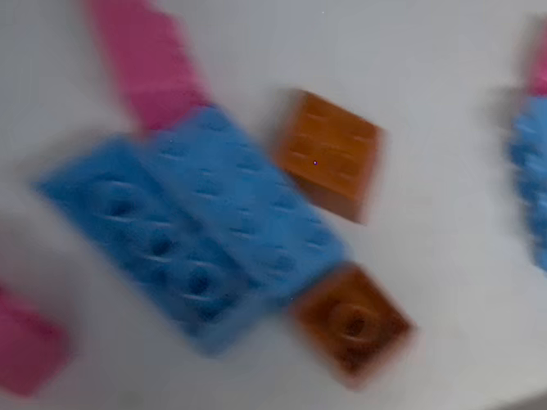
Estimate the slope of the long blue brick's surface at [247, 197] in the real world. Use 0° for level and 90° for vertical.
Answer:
1°
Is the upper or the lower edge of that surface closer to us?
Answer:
the lower edge
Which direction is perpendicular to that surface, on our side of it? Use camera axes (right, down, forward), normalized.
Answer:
x=-0.10, y=-0.48, z=-0.87
